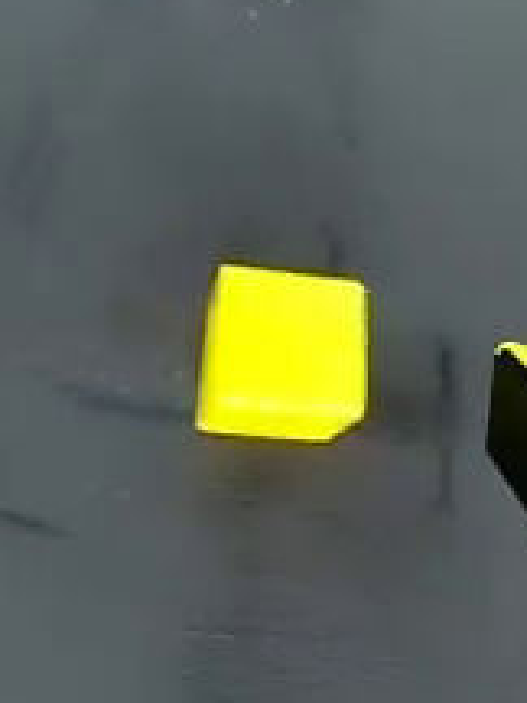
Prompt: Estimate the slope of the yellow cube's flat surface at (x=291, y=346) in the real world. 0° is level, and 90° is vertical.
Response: 1 degree

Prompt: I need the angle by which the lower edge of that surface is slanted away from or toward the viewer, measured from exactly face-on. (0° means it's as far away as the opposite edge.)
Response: toward by 18 degrees

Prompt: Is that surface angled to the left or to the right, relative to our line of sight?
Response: right

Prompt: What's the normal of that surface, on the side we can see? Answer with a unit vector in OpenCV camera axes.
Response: [0.15, -0.30, -0.94]

